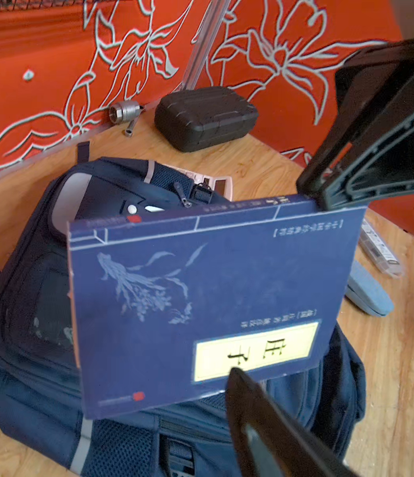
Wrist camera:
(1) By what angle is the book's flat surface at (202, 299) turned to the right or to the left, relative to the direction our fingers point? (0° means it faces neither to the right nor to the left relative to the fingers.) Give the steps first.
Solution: Normal (right, down, forward): [0.45, 0.38, -0.81]
Fingers: [-0.34, -0.47, 0.81]
Result: 6° right
